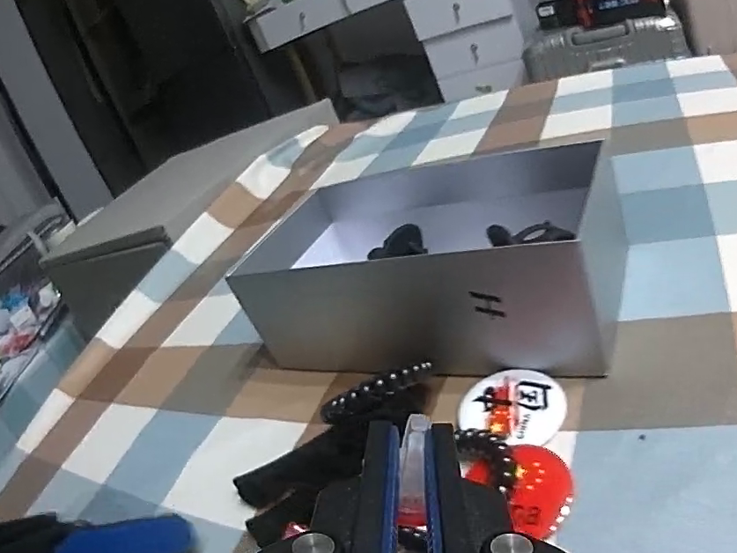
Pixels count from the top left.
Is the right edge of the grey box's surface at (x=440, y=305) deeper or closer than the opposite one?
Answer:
Closer
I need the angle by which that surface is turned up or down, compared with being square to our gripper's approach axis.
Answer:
Down by 26 deg
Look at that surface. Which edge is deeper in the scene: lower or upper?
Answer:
The lower edge
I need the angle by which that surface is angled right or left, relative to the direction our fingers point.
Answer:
Left by 25 deg
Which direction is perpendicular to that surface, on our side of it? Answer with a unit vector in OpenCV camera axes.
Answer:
x=-0.45, y=0.58, z=-0.68
